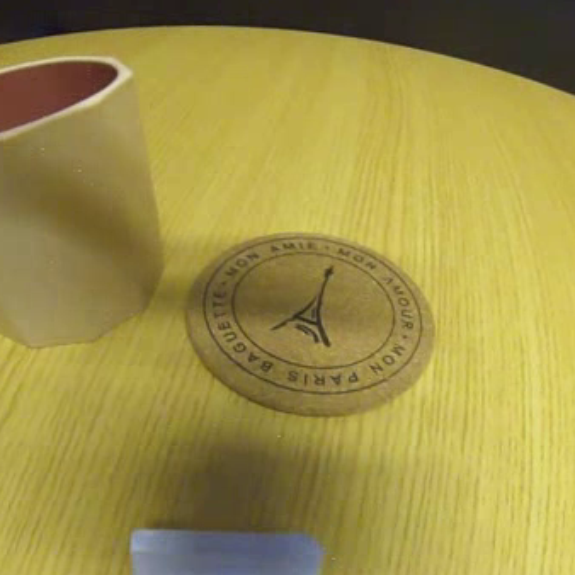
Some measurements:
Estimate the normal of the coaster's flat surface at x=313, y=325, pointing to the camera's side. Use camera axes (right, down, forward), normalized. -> (0.06, -0.69, -0.73)
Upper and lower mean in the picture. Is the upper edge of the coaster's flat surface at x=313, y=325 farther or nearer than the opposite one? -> farther
